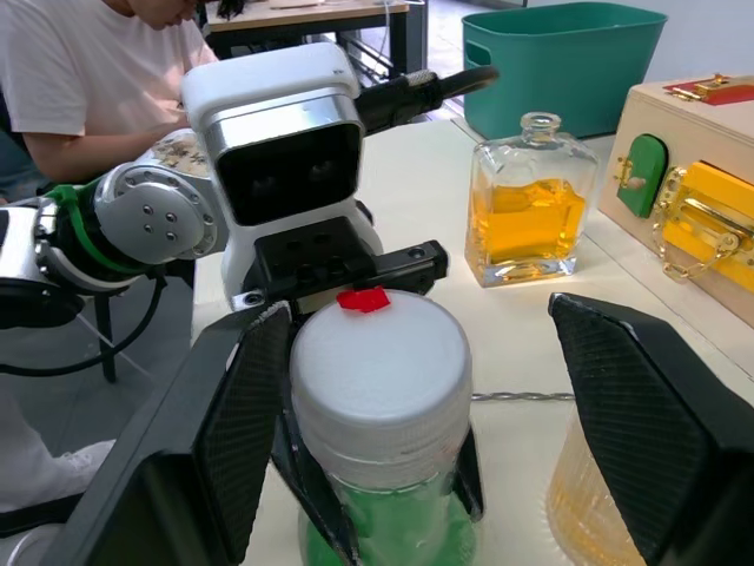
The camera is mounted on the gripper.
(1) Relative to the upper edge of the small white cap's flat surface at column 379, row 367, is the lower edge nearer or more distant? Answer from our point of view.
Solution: nearer
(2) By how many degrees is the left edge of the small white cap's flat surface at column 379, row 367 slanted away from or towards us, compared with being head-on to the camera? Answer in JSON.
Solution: {"direction": "away", "degrees": 5}
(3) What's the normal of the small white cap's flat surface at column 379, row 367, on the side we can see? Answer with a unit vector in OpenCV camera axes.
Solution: x=-0.08, y=-0.72, z=-0.69
